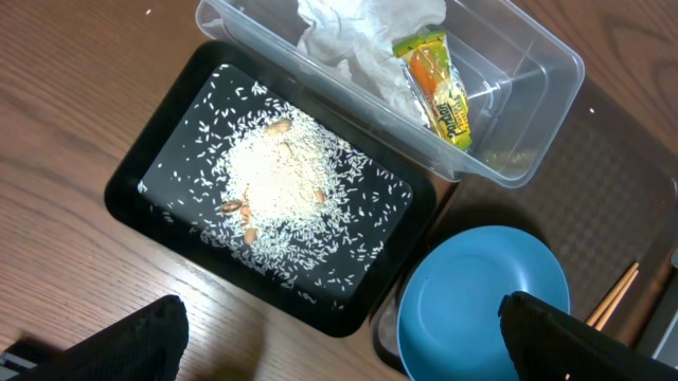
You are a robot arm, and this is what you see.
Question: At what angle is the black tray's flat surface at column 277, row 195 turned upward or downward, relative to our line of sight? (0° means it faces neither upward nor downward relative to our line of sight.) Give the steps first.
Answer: Normal (right, down, forward): x=0.17, y=0.08, z=-0.98
Result: 5 degrees downward

